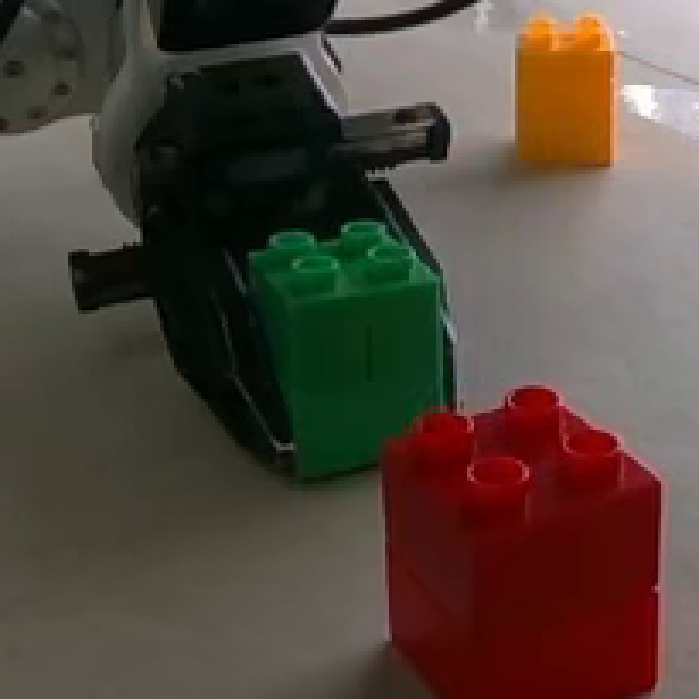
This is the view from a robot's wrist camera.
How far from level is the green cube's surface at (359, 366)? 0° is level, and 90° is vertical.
88 degrees
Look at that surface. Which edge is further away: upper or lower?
the lower edge
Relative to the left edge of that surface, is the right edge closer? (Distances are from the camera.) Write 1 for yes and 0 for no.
0
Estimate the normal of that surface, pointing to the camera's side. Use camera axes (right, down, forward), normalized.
(0.29, 0.37, -0.88)
